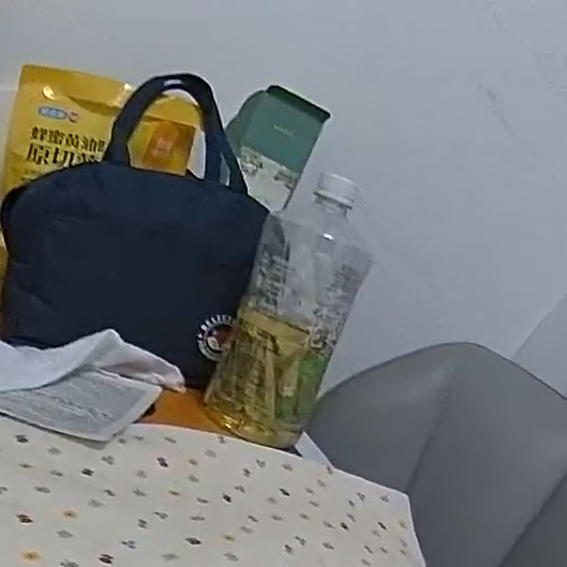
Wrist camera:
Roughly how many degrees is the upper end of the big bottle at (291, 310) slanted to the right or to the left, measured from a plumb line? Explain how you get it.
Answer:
Ends: upper (328, 182); lower (249, 441)
Axis, lower to upper (right, down, forward): [0.30, -0.95, -0.03]
Up: [0.36, -0.93, -0.09]
Result: 3 degrees left
